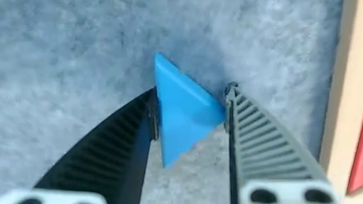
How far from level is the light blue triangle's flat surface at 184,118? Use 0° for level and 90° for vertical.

4 degrees

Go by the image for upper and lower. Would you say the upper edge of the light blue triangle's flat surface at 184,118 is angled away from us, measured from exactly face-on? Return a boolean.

false

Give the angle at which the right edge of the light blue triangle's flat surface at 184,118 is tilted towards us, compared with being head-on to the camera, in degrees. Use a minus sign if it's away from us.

1

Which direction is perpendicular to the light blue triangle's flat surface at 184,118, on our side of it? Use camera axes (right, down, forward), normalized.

x=-0.02, y=0.58, z=-0.82

